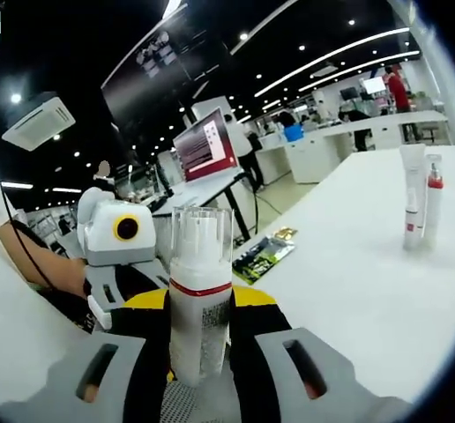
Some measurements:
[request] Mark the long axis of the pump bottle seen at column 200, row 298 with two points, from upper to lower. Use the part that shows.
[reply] column 205, row 207 and column 194, row 386
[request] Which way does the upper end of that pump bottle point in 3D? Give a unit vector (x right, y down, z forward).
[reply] (0.05, -1.00, -0.04)
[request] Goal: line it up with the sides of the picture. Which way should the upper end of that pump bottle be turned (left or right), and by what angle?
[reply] Turn it left by 3°
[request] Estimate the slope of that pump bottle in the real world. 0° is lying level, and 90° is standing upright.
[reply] 61°
